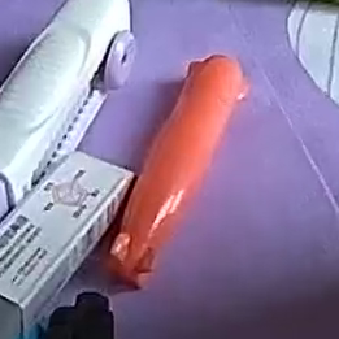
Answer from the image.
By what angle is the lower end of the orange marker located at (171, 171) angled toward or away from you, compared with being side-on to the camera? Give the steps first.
Ends: lower (112, 287); upper (231, 56)
Axis, upper to lower (right, down, forward): x=-0.37, y=0.72, z=-0.59
Result: 37 degrees toward.
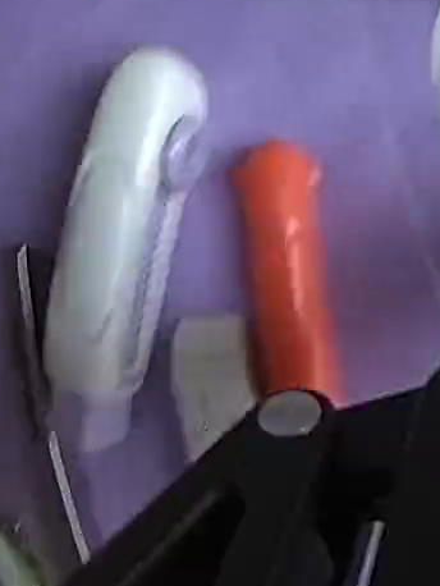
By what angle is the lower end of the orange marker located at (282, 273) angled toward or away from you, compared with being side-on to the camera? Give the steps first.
Ends: lower (298, 405); upper (275, 141)
Axis, upper to lower (right, down, forward): x=0.04, y=1.00, z=0.00
Result: 1 degree toward.
